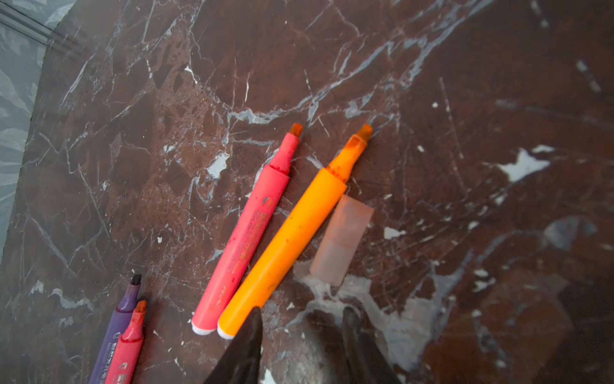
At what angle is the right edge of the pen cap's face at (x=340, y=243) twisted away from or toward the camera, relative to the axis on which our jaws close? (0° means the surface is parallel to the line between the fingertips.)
Toward by 28°.
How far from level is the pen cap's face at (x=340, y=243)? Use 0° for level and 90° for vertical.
1°.
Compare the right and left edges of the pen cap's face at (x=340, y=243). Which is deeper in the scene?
Left.
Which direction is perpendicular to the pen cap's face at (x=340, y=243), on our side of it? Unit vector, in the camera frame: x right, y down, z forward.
x=-0.42, y=-0.15, z=-0.90
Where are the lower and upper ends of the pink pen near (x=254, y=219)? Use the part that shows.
(x=198, y=334) and (x=300, y=124)
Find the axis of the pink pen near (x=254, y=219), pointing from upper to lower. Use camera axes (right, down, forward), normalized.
x=-0.47, y=0.88, z=0.04
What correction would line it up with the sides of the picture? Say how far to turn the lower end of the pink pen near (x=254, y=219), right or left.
Turn it right by 26°.
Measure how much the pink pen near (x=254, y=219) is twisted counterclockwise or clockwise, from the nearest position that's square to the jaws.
Clockwise by 30°.
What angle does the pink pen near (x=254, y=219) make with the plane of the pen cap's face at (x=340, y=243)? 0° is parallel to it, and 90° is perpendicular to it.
2°.
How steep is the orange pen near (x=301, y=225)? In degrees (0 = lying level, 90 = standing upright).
1°.
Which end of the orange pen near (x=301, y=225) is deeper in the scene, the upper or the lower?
Lower.
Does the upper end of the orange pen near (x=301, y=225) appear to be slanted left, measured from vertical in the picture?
No.
